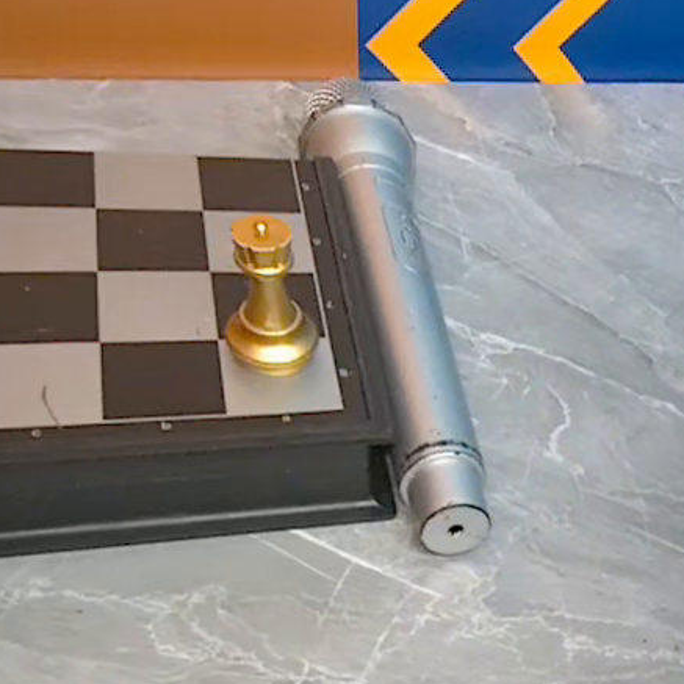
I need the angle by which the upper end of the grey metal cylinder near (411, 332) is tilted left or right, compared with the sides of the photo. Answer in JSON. {"direction": "left", "degrees": 13}
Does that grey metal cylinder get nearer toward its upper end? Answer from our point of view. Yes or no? No.
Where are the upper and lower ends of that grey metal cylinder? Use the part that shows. (356, 85) and (460, 552)
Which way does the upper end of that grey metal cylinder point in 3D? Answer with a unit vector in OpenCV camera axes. [-0.10, -0.68, 0.73]
